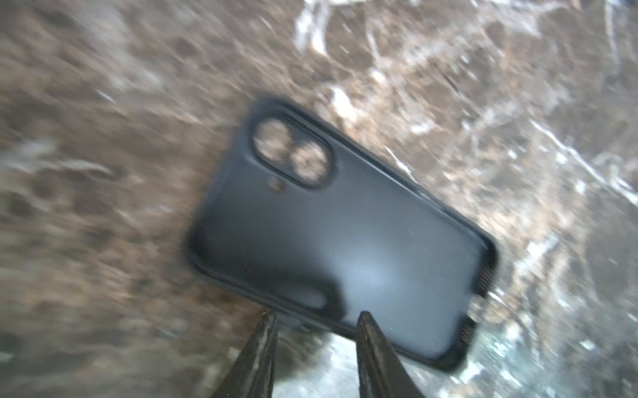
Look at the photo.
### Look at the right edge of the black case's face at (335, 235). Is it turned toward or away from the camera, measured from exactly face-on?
Away from the camera.

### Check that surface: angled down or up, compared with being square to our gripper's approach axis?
Up.

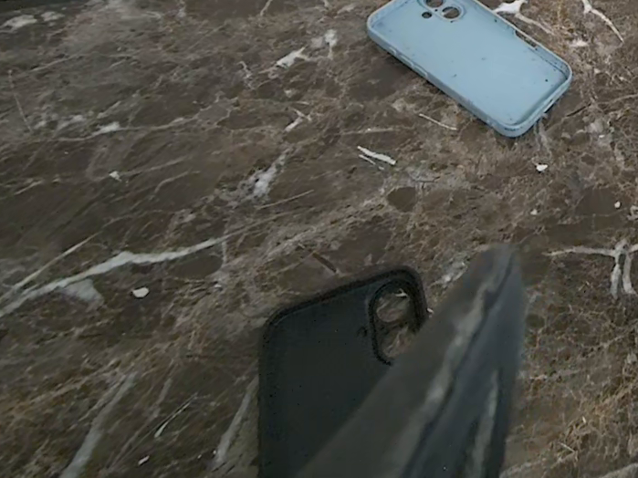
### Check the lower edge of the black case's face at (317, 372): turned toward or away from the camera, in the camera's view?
Toward the camera.

